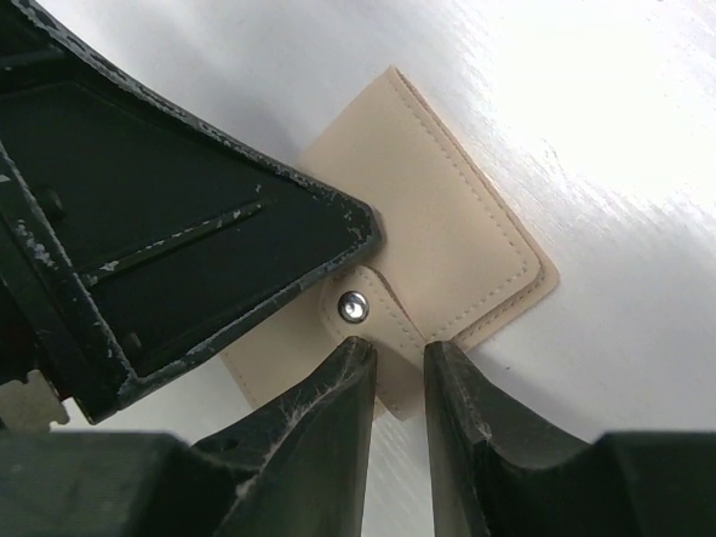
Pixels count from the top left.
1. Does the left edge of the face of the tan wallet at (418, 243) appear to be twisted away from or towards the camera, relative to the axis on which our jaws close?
Away from the camera
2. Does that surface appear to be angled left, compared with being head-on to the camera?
Yes
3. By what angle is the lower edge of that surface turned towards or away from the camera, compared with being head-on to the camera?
Towards the camera by 3 deg
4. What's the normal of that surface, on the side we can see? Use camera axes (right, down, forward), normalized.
(-0.40, 0.00, -0.92)
